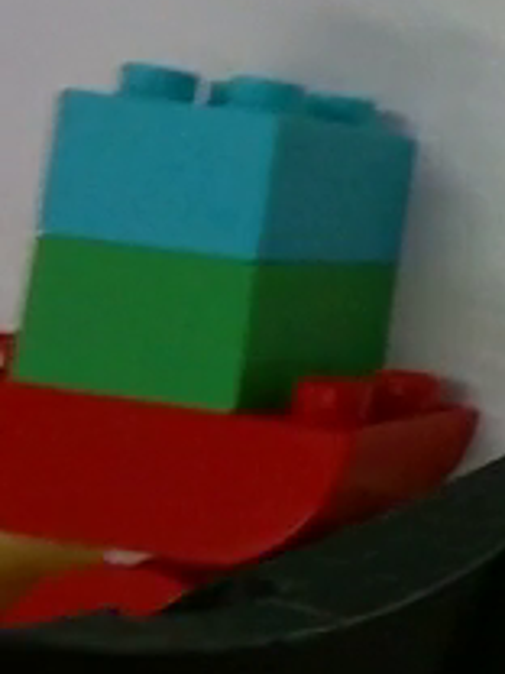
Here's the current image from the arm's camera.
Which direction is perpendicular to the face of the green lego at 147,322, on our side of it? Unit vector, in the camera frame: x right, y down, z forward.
(-0.58, 0.00, -0.82)
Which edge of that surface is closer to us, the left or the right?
the right edge
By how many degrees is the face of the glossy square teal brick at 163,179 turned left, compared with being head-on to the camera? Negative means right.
38
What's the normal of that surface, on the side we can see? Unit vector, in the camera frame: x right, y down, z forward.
(-0.57, 0.01, -0.82)
